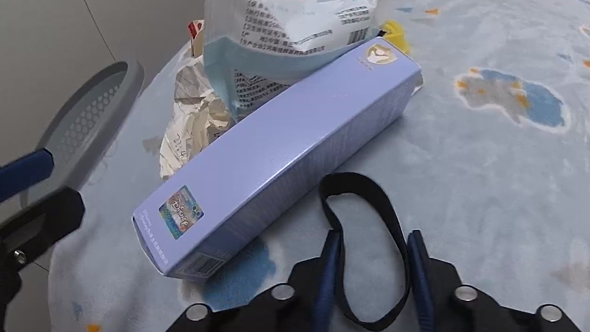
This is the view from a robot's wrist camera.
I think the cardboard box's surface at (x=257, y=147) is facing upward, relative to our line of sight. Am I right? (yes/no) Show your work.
Normal (right, down, forward): (-0.10, -0.42, -0.90)
Result: Yes
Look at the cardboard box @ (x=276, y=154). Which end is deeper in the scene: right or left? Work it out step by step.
Ends: left (x=153, y=263); right (x=411, y=56)
Axis, right to left (right, down, forward): (-0.77, 0.62, -0.18)
Result: Right
